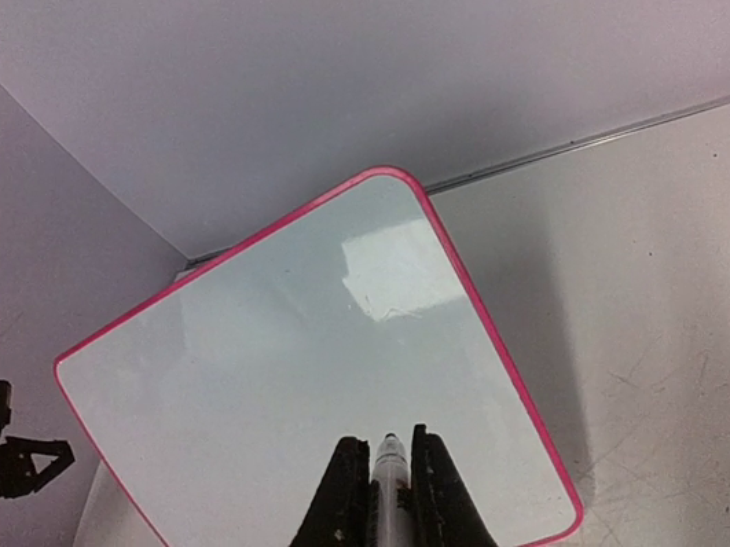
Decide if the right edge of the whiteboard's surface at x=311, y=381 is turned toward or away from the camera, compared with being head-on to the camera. Toward
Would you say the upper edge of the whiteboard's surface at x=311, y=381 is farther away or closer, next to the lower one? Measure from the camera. Closer
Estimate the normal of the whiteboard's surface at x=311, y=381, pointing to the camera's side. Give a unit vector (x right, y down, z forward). (-0.30, 0.25, -0.92)
